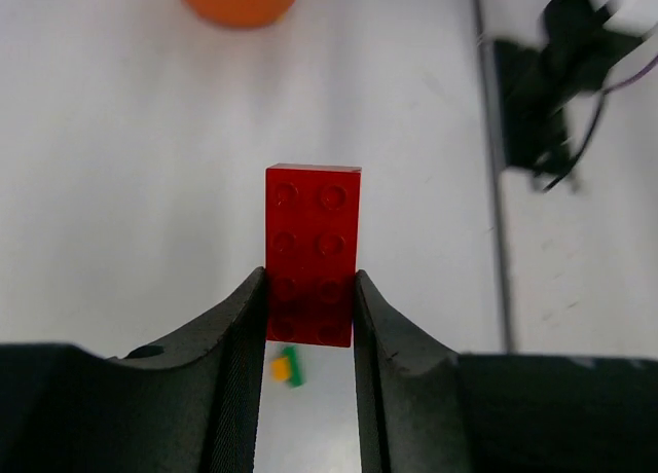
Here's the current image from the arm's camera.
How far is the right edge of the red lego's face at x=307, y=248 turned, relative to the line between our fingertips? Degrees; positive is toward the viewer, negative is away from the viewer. 4
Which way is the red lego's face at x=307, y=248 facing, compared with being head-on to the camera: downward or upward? down
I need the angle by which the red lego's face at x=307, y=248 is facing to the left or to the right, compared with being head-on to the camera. 7 degrees left
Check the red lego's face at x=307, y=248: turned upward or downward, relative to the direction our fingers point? up
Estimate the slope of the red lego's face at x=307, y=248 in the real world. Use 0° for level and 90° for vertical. 37 degrees
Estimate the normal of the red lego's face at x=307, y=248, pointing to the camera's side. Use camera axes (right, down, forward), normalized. x=-0.07, y=0.21, z=-0.97
